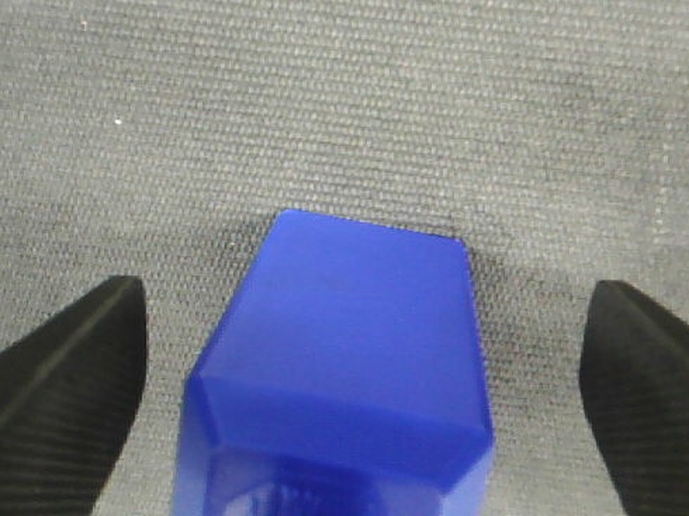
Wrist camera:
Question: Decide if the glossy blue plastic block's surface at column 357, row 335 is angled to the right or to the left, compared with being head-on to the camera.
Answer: Right.

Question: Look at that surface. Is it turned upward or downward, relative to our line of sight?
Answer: Up.

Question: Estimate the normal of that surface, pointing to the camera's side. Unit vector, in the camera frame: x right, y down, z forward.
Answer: [0.15, -0.89, -0.43]

